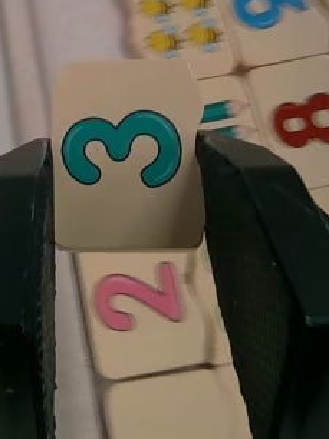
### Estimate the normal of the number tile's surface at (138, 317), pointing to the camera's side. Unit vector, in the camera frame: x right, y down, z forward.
[0.03, -0.12, -0.99]

